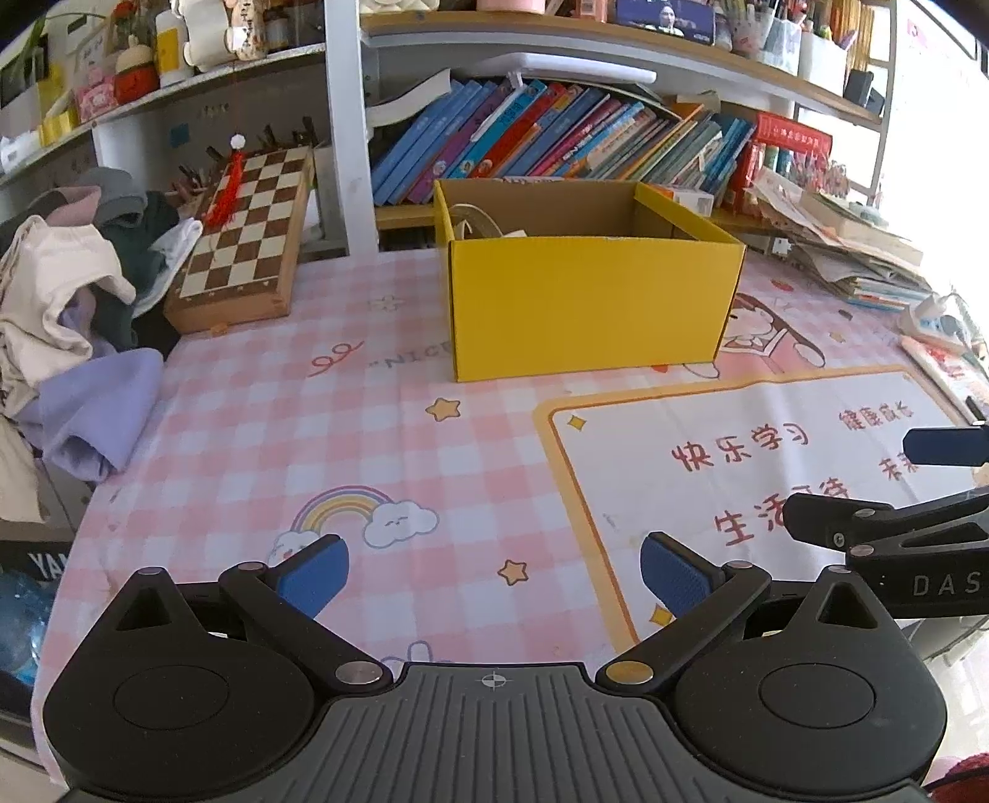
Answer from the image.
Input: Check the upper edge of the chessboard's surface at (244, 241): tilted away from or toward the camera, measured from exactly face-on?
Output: Away.
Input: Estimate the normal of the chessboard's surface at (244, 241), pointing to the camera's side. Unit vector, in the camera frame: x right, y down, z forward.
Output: [0.08, -0.42, -0.90]
